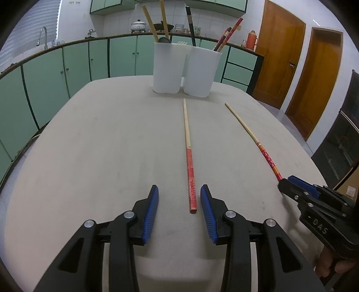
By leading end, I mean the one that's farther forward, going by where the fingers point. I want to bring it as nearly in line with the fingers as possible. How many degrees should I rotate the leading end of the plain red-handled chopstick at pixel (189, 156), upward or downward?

Turn it 30 degrees down.

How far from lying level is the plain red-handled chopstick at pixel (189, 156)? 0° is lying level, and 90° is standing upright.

1 degree.

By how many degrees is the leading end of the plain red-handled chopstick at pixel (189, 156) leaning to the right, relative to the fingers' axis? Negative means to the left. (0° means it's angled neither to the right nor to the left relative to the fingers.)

-1

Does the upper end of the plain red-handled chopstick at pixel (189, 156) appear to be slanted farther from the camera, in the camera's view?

Yes.

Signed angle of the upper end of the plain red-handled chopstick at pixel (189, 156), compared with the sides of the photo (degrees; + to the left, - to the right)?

5

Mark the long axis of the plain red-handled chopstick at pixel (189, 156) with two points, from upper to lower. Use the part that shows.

(183, 98) and (193, 213)

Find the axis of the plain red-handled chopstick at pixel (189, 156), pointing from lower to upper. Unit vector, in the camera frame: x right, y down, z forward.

x=-0.01, y=-0.67, z=0.74

